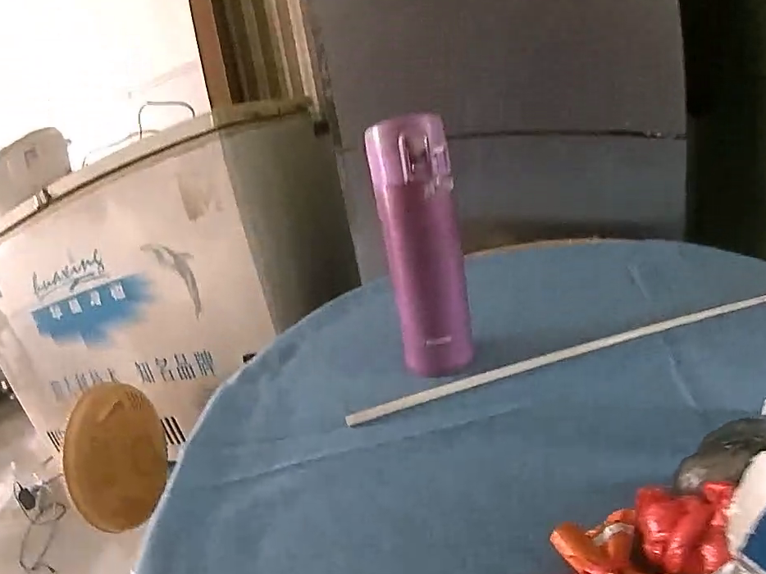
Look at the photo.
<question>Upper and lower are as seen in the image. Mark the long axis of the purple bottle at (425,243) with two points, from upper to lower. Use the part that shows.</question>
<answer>(405,115) and (444,374)</answer>
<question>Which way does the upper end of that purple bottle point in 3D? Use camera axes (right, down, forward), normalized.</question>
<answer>x=-0.18, y=-0.90, z=-0.39</answer>
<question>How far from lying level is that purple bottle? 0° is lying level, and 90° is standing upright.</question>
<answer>88°</answer>
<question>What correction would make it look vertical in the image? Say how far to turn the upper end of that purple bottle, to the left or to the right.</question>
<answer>Turn it to the right by 9°</answer>
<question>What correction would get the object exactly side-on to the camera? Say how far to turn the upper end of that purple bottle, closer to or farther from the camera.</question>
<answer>Turn it farther from the camera by 21°</answer>
